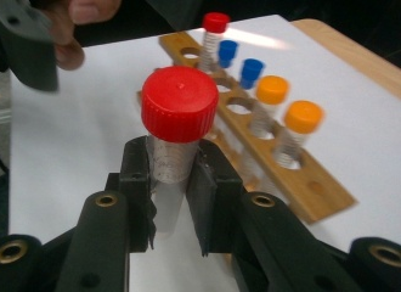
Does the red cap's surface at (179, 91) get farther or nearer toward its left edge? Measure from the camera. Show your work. Normal (right, down, forward): (0.17, -0.64, -0.75)
Result: Nearer.
